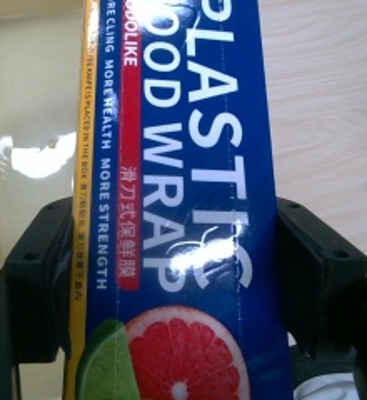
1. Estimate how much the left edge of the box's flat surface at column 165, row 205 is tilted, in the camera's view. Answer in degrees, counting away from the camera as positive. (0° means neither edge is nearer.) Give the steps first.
Normal (right, down, forward): [0.21, -0.27, -0.94]
Result: -10
